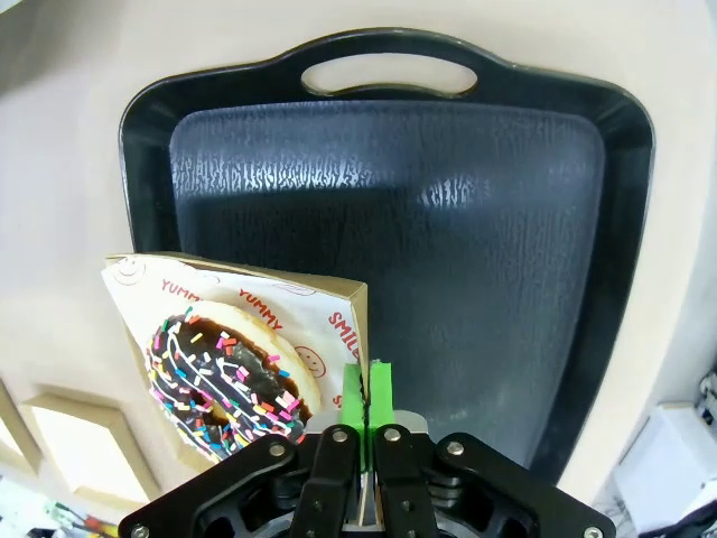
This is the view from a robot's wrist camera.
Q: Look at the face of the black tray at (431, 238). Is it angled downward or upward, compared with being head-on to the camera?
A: Downward
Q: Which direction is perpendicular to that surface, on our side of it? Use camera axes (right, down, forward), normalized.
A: x=-0.06, y=0.38, z=-0.92
